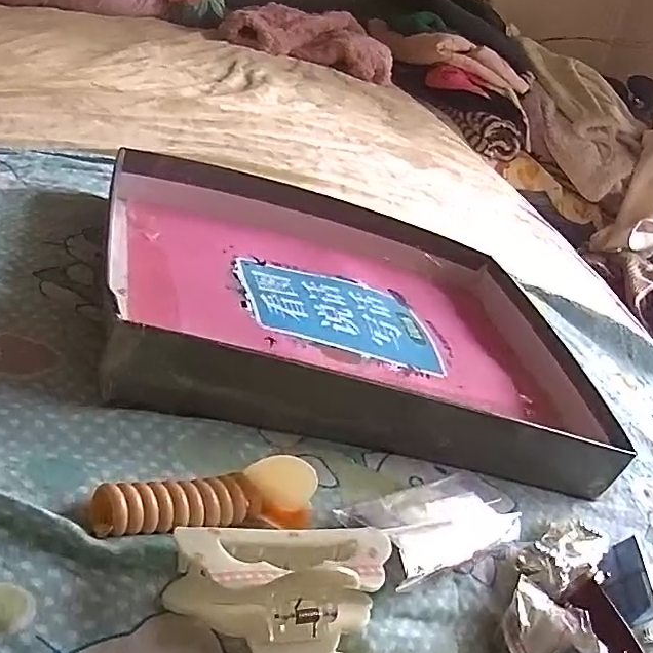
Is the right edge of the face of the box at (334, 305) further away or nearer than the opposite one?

further away

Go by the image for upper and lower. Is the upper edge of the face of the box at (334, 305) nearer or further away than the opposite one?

further away

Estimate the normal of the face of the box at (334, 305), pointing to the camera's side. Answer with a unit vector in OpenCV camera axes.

x=0.38, y=-0.80, z=-0.45

